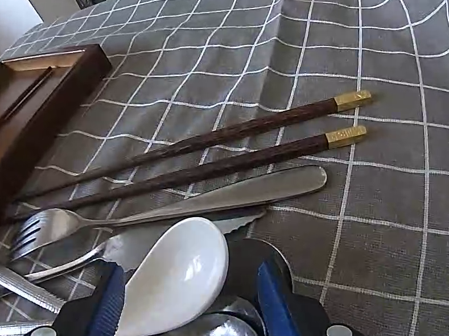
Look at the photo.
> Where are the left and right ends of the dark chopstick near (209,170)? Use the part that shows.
(52,209) and (367,131)
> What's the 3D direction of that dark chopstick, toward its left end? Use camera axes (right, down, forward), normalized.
x=-0.96, y=0.24, z=0.14
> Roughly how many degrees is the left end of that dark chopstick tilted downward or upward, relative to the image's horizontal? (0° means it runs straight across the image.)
down by 14°
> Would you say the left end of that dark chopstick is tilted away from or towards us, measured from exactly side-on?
away
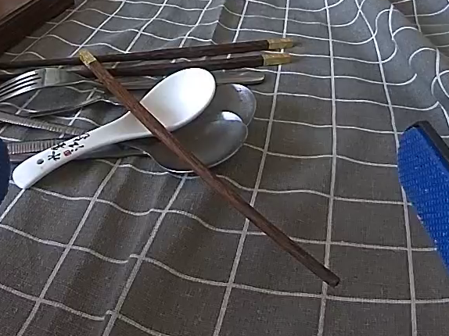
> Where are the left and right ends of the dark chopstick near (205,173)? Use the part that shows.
(79,51) and (337,284)
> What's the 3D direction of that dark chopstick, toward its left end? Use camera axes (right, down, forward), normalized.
x=-0.61, y=-0.54, z=0.58
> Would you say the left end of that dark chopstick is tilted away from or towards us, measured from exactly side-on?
away
